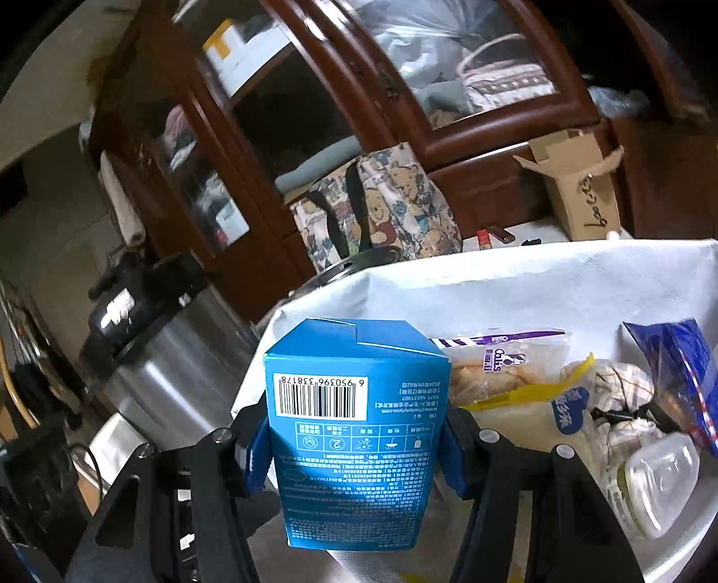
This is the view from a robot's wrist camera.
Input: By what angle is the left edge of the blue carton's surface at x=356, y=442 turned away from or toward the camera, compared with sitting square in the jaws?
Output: 1 degree away from the camera
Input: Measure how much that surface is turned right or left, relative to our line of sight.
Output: 0 degrees
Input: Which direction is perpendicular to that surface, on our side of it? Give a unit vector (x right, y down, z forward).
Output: (0.00, 0.01, -1.00)
